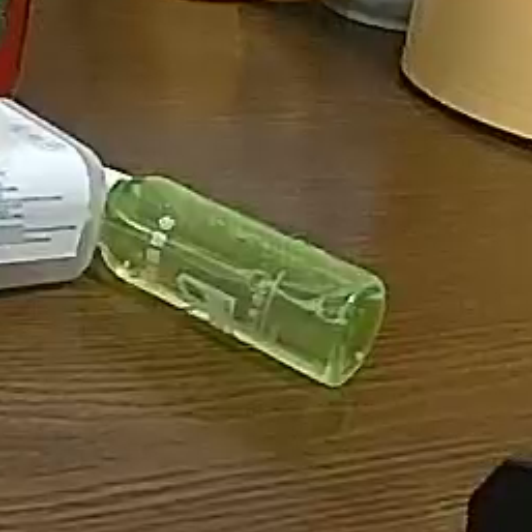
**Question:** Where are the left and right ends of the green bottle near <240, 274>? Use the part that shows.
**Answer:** <104, 208> and <375, 341>

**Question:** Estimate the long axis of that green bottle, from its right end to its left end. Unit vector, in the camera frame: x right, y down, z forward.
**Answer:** x=-0.85, y=-0.39, z=0.35

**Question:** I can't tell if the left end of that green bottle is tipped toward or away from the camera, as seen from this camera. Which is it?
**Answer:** Away.

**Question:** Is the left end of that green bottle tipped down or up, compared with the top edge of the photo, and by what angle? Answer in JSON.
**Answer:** {"direction": "up", "degrees": 26}

